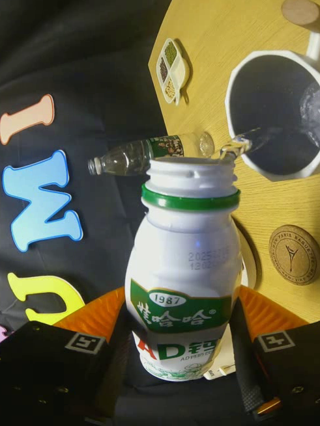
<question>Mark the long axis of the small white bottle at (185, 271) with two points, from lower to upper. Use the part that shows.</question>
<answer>(177, 381) and (191, 157)</answer>
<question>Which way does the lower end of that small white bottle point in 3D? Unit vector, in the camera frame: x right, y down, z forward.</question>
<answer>x=-0.03, y=0.98, z=0.18</answer>
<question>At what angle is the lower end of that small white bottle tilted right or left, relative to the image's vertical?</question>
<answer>Left by 4 degrees</answer>
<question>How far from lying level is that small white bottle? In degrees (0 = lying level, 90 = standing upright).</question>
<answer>14 degrees</answer>
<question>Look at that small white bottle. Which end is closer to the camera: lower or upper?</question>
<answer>The upper end</answer>
